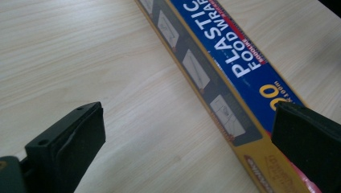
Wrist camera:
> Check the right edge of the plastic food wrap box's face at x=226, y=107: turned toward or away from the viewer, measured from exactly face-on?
Toward the viewer.
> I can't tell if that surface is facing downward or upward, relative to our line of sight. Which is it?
Downward.
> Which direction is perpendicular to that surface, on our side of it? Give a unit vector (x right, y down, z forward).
[-0.85, 0.39, -0.35]
